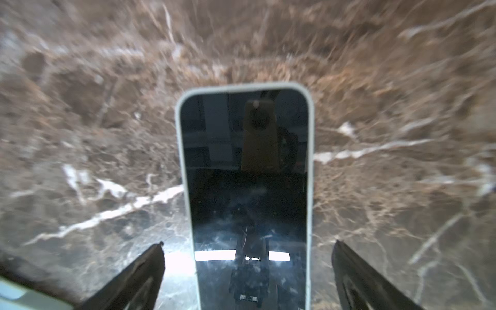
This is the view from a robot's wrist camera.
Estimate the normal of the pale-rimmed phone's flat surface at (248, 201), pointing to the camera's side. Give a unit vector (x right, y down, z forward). [-0.06, 0.19, -0.98]
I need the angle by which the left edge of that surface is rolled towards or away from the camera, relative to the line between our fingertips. 4° away
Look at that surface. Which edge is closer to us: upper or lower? upper
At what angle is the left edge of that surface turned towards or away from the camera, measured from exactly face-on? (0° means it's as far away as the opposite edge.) 4° away
